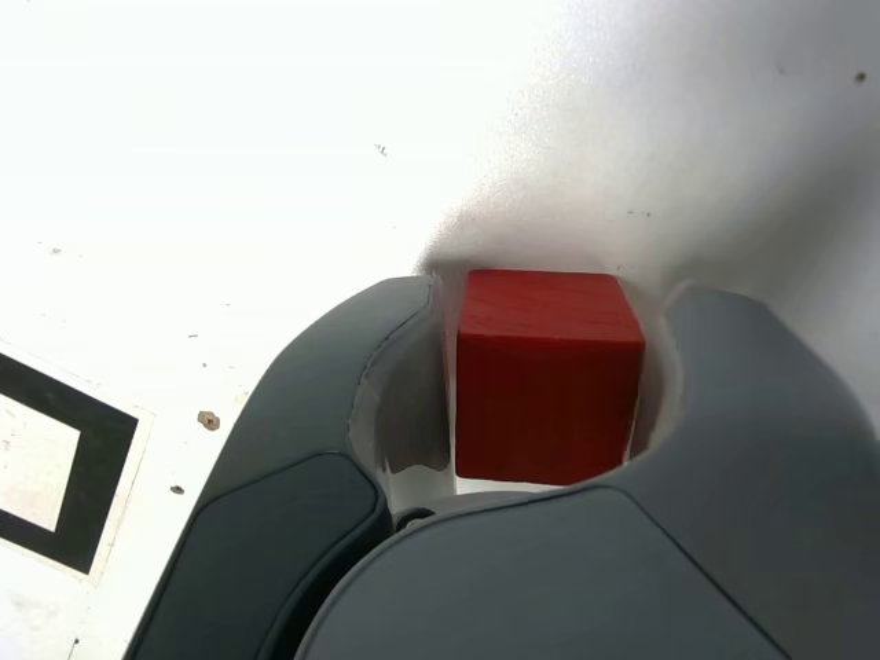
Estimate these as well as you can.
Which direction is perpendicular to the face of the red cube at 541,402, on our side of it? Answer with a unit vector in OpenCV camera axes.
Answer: [-0.11, 0.38, -0.92]
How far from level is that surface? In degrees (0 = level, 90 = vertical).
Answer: 4 degrees
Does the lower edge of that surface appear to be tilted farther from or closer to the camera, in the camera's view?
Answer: Farther
